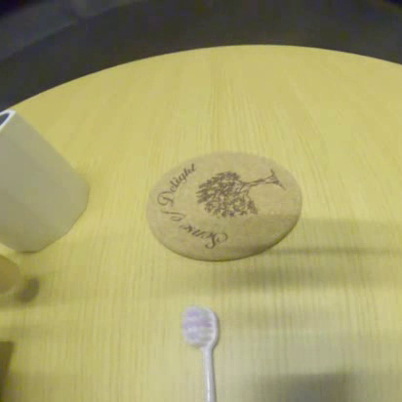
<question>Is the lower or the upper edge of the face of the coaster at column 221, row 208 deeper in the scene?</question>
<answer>upper</answer>
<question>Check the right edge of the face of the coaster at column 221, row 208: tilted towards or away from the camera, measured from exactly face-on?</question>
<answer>towards</answer>
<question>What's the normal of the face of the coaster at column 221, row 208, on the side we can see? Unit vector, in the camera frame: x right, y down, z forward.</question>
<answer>x=-0.17, y=-0.64, z=-0.75</answer>
